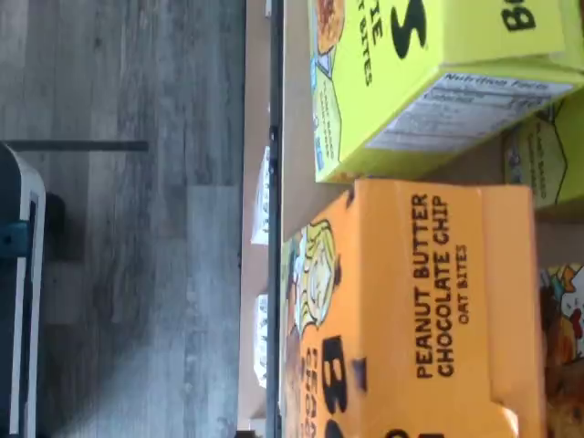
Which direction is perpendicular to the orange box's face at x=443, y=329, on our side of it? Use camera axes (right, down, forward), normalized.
(0.12, -0.14, -0.98)
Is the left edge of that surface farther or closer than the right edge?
closer
